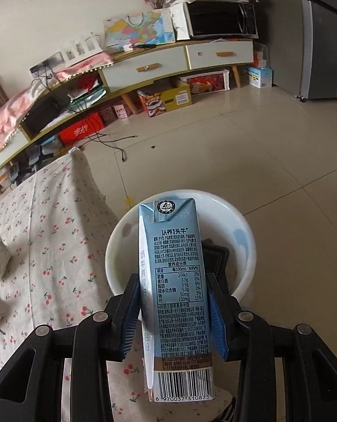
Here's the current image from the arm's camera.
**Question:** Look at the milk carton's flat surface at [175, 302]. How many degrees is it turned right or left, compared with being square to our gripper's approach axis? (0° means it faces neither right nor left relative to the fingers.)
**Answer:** 1 degree left

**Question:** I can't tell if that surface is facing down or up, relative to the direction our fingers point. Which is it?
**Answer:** Up

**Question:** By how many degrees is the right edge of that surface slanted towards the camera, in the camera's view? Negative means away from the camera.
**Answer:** 0

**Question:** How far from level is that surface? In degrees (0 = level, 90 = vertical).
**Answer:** 10 degrees

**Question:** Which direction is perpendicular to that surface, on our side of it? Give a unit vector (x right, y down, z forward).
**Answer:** (-0.03, -0.53, -0.85)

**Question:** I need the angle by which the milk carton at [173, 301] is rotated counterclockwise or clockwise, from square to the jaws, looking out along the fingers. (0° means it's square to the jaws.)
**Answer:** 5 degrees counterclockwise

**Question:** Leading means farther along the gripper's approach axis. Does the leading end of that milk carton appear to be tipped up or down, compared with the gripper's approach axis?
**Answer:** Up

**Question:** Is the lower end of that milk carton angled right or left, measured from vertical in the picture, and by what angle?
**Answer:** 4 degrees right

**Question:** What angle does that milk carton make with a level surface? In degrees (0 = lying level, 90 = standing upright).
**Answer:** 4 degrees

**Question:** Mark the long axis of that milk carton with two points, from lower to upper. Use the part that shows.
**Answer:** [180, 404] and [167, 197]

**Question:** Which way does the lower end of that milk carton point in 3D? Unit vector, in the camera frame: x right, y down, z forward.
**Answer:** (0.05, 0.85, -0.53)

